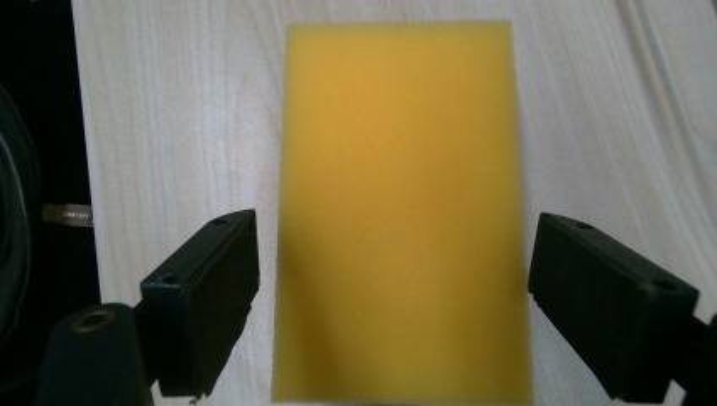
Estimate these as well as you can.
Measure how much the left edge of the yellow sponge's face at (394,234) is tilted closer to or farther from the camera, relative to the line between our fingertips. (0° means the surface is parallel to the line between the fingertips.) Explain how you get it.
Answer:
Normal (right, down, forward): (-0.04, -0.10, -0.99)
Line between the fingertips: (1.00, 0.01, 0.01)
Result: 3 deg farther from the camera
